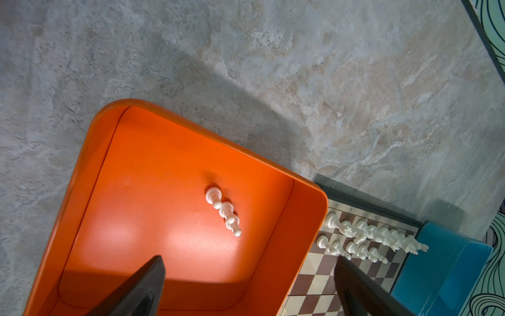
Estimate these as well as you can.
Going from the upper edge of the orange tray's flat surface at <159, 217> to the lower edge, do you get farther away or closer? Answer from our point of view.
farther away
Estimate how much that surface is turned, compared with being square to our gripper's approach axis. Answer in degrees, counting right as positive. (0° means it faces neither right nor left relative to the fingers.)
21
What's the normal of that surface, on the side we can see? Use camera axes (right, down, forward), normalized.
[0.38, 0.23, -0.90]
